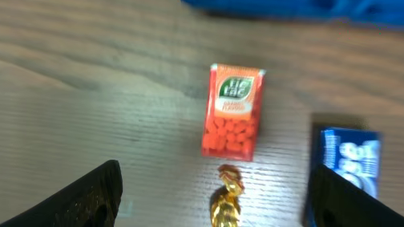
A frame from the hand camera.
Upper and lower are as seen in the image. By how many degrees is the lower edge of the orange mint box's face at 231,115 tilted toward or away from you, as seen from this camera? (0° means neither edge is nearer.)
8 degrees away from me.
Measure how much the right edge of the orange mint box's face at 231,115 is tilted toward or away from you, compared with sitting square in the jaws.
0 degrees.
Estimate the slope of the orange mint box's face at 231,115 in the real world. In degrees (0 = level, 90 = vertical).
4 degrees.
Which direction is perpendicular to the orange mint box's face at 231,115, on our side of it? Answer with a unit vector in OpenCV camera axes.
[-0.09, 0.13, -0.99]
